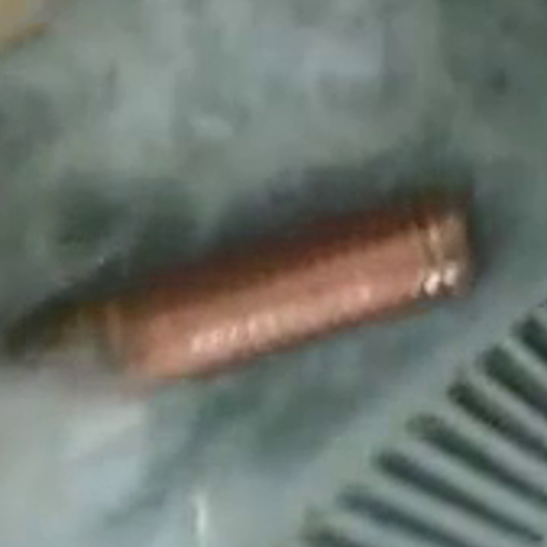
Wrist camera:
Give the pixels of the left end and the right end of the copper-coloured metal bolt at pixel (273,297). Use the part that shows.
(53,364) and (471,236)
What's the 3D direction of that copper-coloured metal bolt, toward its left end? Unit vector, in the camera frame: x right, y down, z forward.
(-0.88, 0.27, 0.39)
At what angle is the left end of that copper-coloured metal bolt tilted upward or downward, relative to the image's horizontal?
down by 17 degrees
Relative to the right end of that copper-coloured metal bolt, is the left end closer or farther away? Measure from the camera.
farther away
